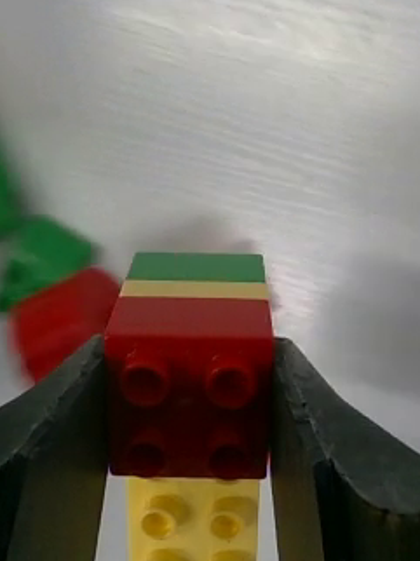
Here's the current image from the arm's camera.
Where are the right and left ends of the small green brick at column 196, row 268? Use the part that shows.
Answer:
column 264, row 269 and column 128, row 266
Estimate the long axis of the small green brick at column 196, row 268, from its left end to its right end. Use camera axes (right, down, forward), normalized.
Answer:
x=1.00, y=0.02, z=-0.01
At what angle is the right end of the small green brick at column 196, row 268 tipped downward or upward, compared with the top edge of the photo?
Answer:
1 degree downward
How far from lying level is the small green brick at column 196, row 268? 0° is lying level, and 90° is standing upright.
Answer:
21 degrees
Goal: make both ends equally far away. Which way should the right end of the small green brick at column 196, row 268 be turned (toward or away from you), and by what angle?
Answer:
turn it 2 degrees away from me
